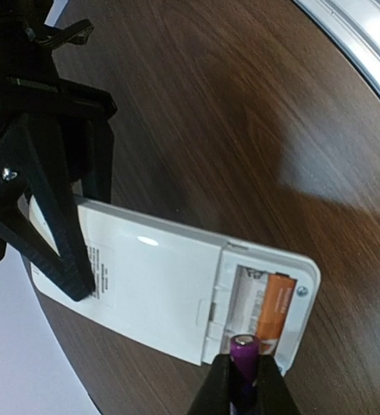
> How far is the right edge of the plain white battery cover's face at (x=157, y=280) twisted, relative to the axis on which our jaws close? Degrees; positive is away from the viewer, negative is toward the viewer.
-10
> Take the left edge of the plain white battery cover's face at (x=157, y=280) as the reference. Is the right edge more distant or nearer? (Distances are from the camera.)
nearer
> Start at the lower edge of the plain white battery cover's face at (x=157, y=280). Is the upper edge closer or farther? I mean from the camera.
closer
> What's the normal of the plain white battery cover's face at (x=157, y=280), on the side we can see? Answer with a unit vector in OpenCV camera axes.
x=-0.35, y=0.12, z=-0.93
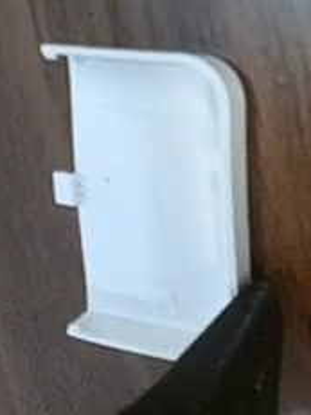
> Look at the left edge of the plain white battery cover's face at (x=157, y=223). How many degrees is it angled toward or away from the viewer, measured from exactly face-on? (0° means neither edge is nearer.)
32 degrees away from the viewer
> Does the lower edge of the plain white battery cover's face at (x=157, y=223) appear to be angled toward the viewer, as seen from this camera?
no
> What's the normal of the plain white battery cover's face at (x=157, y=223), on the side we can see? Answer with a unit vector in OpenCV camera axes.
x=-0.51, y=0.29, z=-0.81
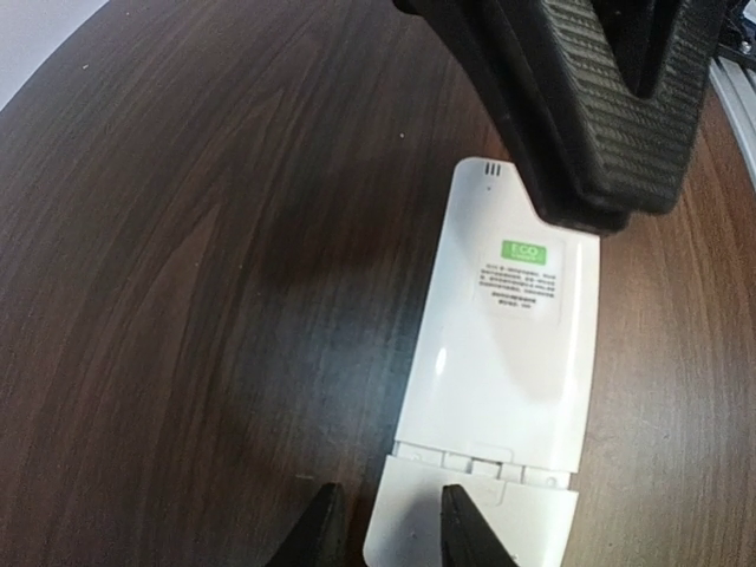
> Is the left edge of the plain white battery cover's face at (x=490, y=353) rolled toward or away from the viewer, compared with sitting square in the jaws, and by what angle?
4 degrees away from the viewer
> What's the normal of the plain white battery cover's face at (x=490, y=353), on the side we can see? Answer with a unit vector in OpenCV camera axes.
x=-0.10, y=-0.42, z=-0.90
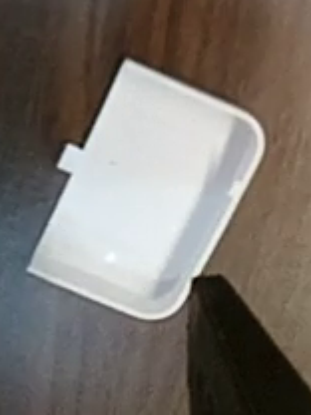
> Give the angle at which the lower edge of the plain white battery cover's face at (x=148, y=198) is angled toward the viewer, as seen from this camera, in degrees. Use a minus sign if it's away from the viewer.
-19
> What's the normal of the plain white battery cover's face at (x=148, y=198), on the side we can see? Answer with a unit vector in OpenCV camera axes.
x=-0.17, y=0.33, z=-0.93
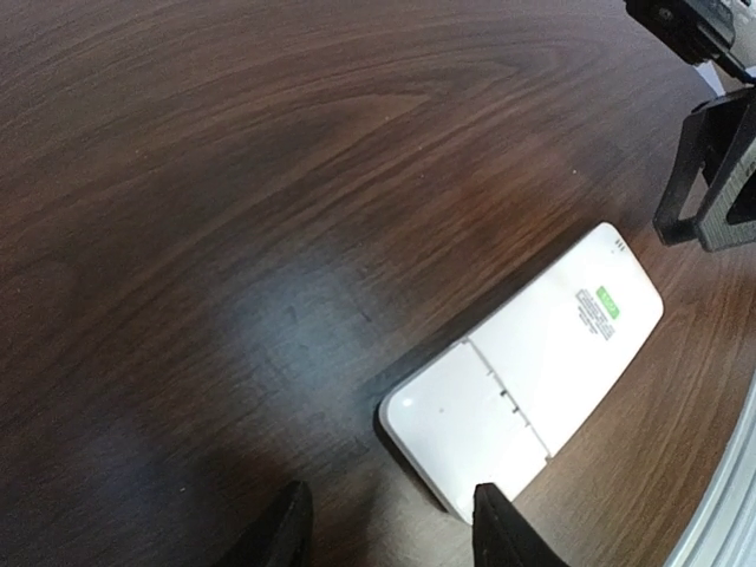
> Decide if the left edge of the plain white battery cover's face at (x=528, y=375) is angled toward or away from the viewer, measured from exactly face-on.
toward the viewer
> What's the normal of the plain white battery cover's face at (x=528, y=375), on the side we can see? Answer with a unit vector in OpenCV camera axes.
x=0.21, y=-0.33, z=-0.92
